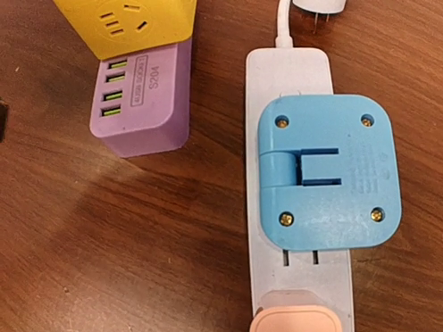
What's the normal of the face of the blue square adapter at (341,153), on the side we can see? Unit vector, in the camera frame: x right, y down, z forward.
(-0.22, -0.28, -0.93)
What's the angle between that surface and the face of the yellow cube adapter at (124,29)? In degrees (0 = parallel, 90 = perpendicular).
87°.
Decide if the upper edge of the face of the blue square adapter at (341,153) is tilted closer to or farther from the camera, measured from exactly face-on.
Farther from the camera.
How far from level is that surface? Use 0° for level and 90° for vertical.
3°.
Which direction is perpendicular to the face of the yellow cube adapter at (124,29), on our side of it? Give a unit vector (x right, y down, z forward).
(0.06, 0.94, -0.35)
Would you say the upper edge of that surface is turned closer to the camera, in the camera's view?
Yes.
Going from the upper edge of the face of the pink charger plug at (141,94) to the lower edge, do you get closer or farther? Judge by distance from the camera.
Closer.
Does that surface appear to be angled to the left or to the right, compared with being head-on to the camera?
To the left.
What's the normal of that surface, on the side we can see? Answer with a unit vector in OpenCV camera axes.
(-0.16, -0.29, -0.94)
